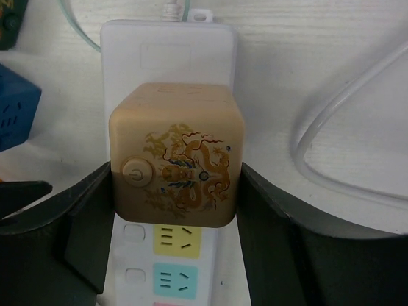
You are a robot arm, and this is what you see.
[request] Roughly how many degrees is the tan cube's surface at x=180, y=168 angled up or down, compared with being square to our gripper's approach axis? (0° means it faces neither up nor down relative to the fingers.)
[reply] 31° up
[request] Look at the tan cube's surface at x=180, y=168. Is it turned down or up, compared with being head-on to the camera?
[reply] Down
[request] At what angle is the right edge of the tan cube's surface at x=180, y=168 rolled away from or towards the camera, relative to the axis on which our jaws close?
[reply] 4° towards the camera
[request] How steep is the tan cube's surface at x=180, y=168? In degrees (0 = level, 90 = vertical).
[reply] 12°
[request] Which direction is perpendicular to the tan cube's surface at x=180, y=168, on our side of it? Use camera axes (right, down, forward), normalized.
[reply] x=0.00, y=0.40, z=-0.92
